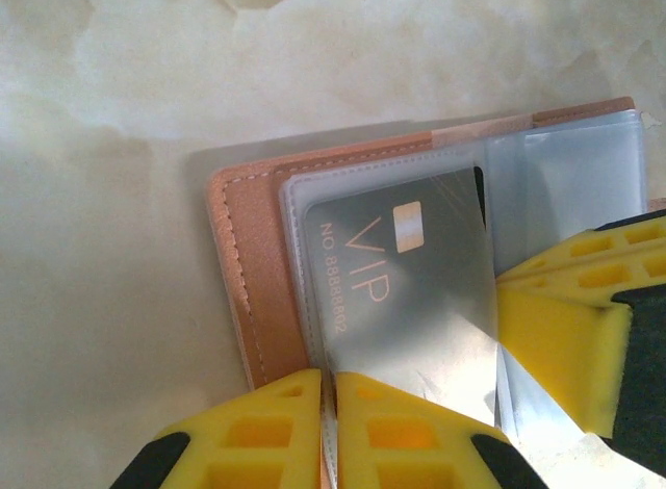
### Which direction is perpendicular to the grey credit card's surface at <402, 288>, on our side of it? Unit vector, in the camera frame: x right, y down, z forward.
x=0.46, y=0.10, z=-0.88

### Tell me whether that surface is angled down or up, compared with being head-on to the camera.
down

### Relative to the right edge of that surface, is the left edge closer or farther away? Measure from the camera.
closer

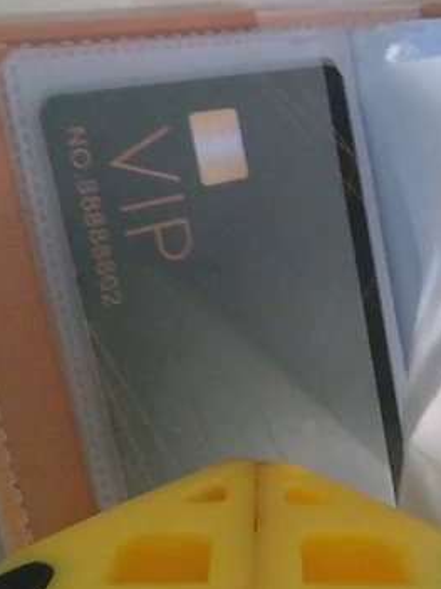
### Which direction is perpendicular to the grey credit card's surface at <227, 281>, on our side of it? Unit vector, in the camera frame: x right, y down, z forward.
x=0.53, y=0.07, z=-0.84

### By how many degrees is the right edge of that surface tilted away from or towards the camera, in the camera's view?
33 degrees away from the camera

